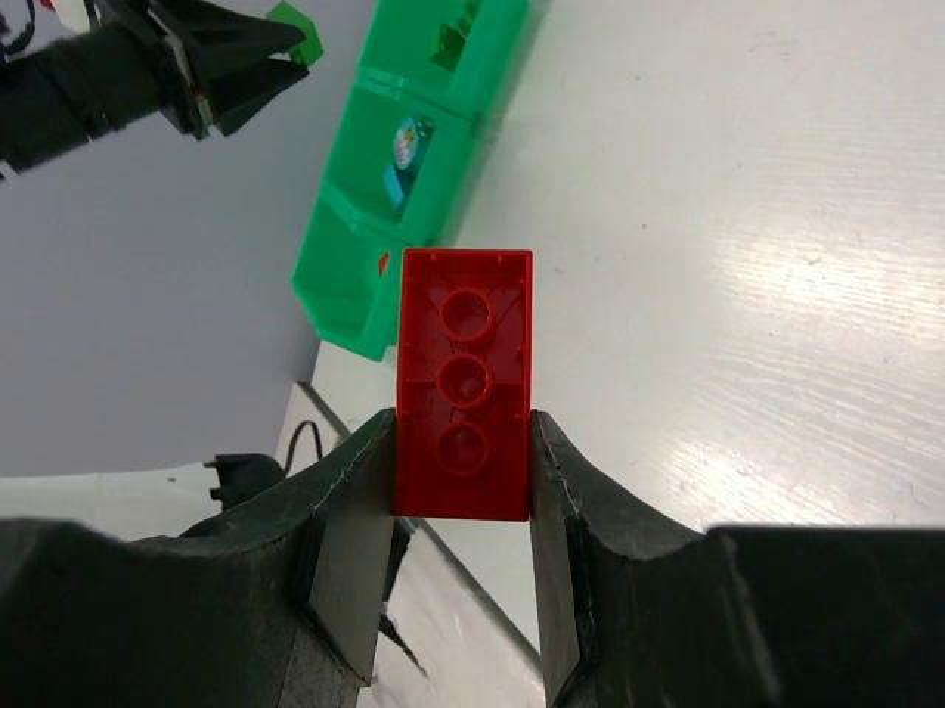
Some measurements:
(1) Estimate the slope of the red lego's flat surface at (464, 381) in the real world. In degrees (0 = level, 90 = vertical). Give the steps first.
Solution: Normal (right, down, forward): [-0.08, -0.16, -0.98]
Up: [-0.81, -0.14, -0.56]
Result: 50 deg
